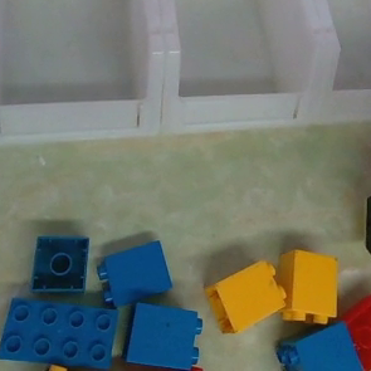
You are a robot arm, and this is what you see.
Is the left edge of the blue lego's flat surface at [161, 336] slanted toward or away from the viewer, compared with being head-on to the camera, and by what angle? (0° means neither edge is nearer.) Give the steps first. Normal (right, down, forward): x=0.19, y=-0.26, z=-0.95
Result: Toward the viewer by 9°.
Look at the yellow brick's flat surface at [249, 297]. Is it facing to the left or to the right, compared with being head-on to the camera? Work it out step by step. Normal (right, down, forward): x=0.18, y=-0.25, z=-0.95
Result: To the right.
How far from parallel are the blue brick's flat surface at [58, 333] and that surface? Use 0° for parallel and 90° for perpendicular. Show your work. Normal (right, down, forward): x=0.18, y=-0.28, z=-0.94
Other normal: x=0.18, y=-0.25, z=-0.95
Result: 2°.
